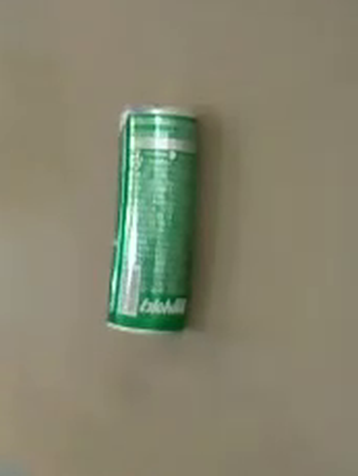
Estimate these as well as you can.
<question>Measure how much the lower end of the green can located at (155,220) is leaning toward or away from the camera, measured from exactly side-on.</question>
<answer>Away from the camera by 1 deg.</answer>
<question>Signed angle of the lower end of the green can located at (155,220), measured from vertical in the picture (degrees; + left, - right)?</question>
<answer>5</answer>
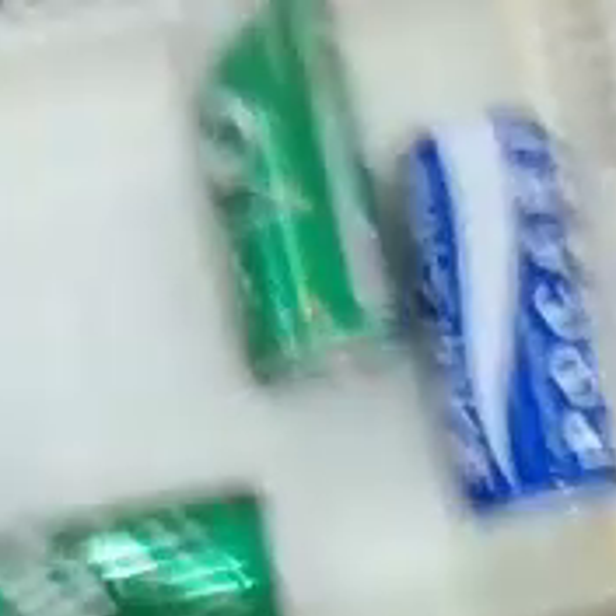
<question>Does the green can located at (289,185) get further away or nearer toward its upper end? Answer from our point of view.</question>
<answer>Further away.</answer>
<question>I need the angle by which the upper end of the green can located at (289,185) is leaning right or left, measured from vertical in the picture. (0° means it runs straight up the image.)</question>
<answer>Left by 11 deg.</answer>
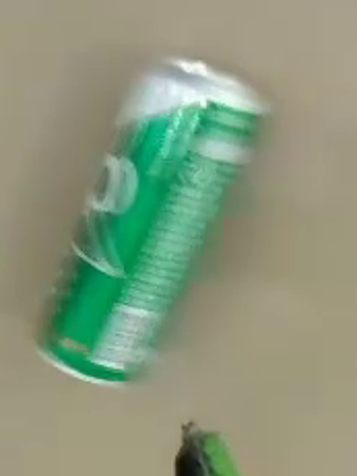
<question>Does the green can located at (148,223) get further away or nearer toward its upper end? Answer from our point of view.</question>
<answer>Nearer.</answer>
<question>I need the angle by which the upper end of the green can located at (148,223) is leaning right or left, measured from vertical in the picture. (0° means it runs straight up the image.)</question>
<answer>Right by 23 deg.</answer>
